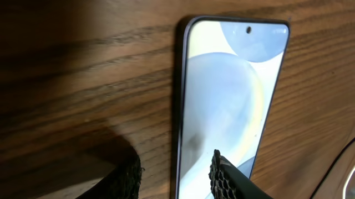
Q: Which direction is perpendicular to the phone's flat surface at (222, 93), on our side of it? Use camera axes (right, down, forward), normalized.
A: x=0.44, y=0.40, z=-0.80
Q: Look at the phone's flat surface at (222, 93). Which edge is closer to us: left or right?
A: the left edge
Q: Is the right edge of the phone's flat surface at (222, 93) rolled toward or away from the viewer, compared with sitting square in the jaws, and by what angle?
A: away from the viewer by 27 deg
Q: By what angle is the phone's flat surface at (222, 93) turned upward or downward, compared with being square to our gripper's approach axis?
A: 0 deg
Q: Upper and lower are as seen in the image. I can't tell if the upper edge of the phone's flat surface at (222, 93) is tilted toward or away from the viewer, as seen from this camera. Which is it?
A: toward the viewer
